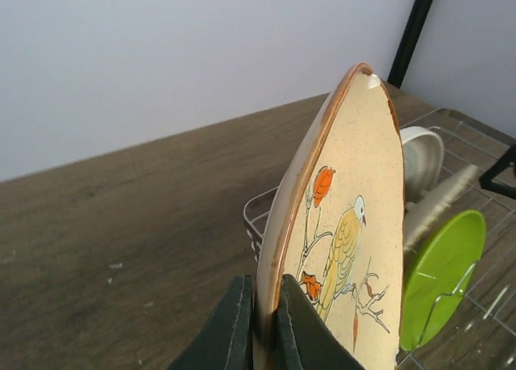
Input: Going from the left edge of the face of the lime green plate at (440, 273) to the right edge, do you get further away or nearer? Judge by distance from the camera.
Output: further away
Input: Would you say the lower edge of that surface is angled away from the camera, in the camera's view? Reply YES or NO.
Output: YES
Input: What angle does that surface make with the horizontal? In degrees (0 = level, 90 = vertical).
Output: 70°
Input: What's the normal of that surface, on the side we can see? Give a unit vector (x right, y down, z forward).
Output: [0.54, 0.30, -0.79]
